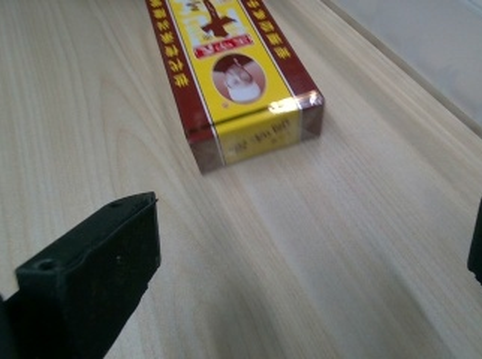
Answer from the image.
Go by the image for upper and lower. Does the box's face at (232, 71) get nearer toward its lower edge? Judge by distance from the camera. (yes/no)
Yes

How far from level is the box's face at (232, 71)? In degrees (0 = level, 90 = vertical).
5 deg

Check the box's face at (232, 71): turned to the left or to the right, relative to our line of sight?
Left

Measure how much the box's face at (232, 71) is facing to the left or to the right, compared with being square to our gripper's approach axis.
0 deg

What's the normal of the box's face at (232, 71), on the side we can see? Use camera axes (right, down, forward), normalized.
(-0.10, -0.44, -0.89)

